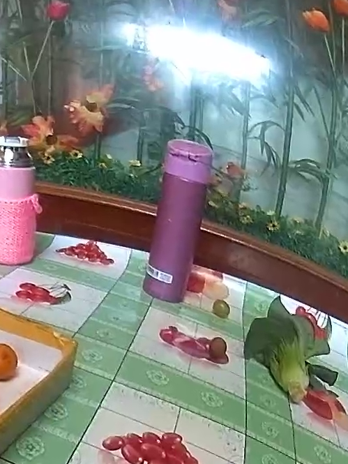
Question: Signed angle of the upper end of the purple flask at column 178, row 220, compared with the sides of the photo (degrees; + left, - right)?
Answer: -9

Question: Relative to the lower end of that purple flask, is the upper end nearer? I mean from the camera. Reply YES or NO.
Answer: YES

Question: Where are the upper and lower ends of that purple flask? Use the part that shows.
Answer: column 188, row 140 and column 162, row 300

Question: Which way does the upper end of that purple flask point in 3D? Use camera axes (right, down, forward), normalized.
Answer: x=0.22, y=-0.96, z=-0.19

